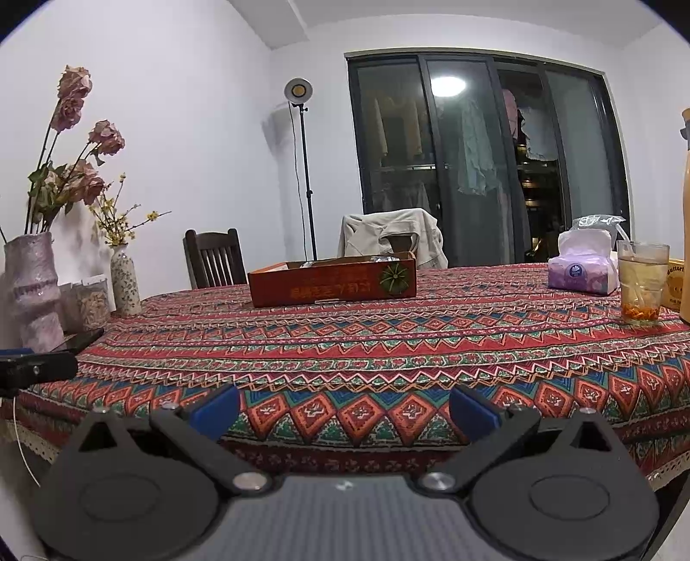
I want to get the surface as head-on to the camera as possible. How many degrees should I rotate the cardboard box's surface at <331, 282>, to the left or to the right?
turn it 11 deg to the right
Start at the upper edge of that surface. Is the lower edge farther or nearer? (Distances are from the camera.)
farther
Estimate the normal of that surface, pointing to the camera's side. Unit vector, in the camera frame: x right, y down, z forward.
[-0.16, 0.17, -0.97]
